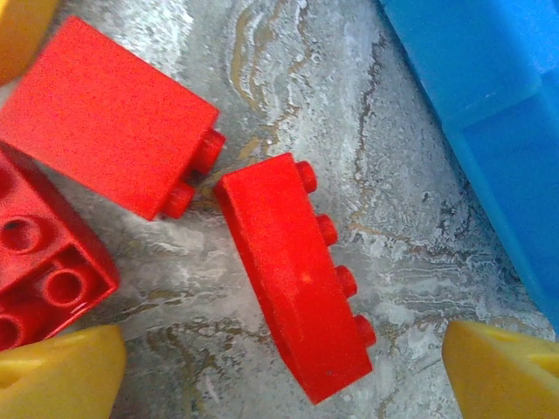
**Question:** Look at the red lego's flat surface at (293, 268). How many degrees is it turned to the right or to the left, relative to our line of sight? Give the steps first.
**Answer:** Normal (right, down, forward): x=0.26, y=0.02, z=-0.97
Result: 18° right.

